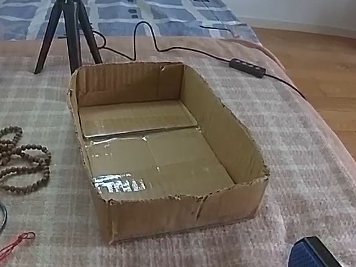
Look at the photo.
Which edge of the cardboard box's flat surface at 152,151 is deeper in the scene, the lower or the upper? upper
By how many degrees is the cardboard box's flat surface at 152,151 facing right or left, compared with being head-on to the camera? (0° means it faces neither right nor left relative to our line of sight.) right by 5 degrees
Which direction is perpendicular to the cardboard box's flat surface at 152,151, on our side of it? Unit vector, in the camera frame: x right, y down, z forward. x=0.09, y=-0.81, z=-0.58
